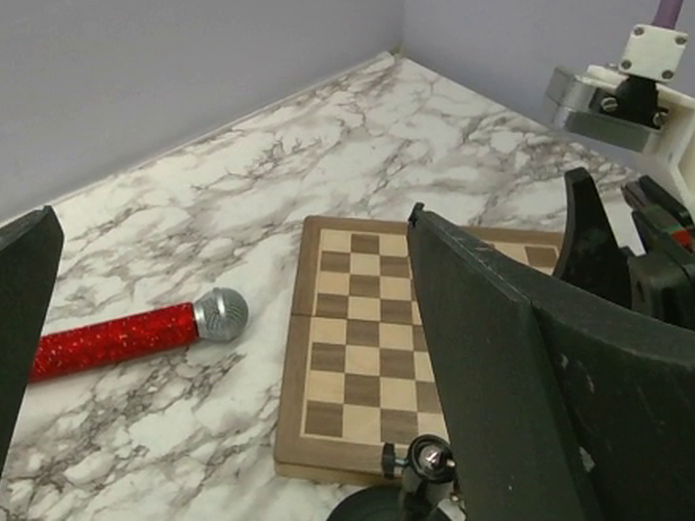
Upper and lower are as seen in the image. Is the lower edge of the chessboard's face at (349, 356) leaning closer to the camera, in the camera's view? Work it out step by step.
Normal (right, down, forward): x=0.05, y=-0.68, z=-0.73
Result: yep
